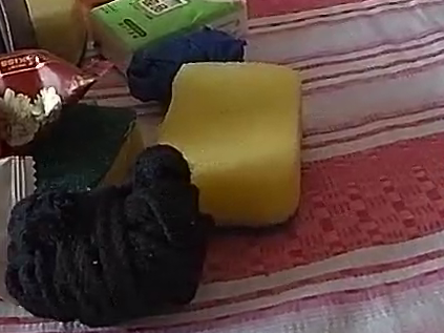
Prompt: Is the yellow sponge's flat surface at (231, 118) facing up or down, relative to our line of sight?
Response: up

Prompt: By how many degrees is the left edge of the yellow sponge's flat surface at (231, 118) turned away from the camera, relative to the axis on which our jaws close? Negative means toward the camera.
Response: 5

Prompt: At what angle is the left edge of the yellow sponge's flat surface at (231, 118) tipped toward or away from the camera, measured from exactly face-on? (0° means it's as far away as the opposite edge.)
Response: away from the camera by 4°

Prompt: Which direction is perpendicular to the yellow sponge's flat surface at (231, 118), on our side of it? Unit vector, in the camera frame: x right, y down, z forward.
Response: (-0.06, -0.69, -0.72)

